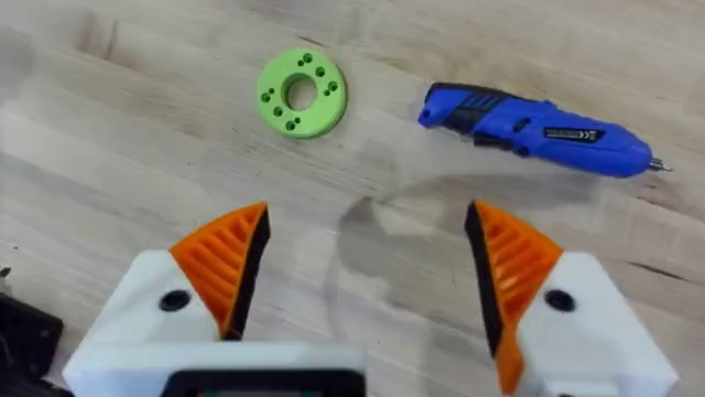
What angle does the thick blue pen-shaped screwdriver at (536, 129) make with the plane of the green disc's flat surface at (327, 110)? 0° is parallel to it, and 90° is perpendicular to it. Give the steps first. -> Ends: right (670, 171); left (426, 95)
Axis, left to right (right, down, forward): (0.91, 0.35, -0.23)
Other normal: (-0.13, 0.02, -0.99)
Result: 7 degrees
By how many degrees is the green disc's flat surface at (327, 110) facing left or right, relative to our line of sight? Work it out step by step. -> Normal (right, down, forward): (-0.13, 0.02, -0.99)
Result: Left by 11 degrees
